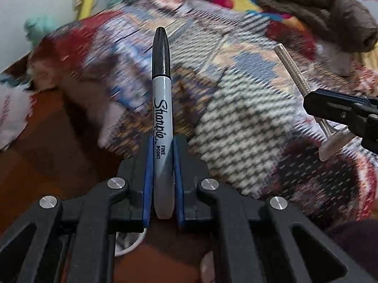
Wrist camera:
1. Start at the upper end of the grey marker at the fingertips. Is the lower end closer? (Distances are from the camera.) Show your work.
Ends: lower 164,218; upper 162,27
Axis, upper to lower (right, down, forward): (0.06, 0.95, -0.30)
Result: Yes.
